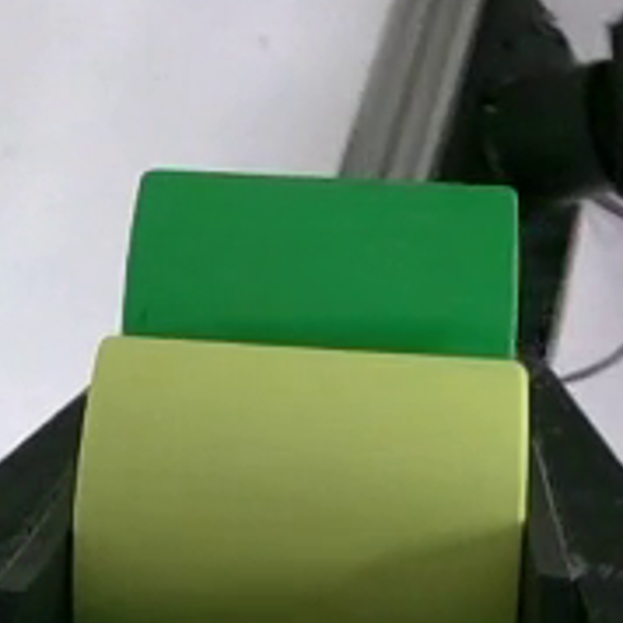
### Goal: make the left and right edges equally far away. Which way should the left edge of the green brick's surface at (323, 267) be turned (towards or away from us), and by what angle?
turn it 2 degrees towards us

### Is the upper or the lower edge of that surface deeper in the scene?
the upper edge

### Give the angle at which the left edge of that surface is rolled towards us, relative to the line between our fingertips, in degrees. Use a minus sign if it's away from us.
-1

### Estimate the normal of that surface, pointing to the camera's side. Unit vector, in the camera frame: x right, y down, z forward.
(-0.04, -0.33, -0.94)

